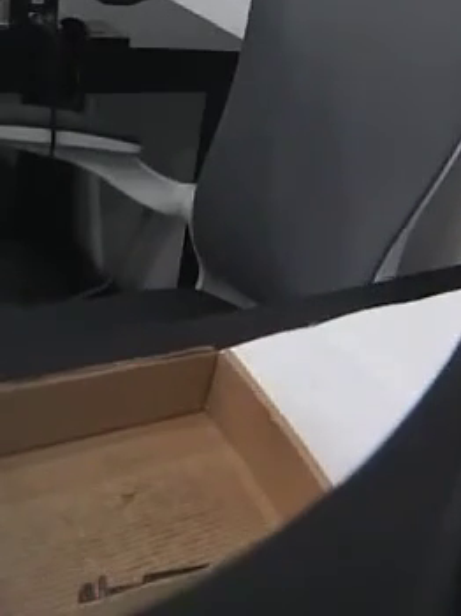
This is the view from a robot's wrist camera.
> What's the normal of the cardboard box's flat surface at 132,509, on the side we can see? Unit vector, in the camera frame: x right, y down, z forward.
(0.08, -0.87, -0.49)
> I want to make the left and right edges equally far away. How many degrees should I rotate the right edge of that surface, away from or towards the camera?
turn it towards the camera by 1°
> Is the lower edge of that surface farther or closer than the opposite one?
closer
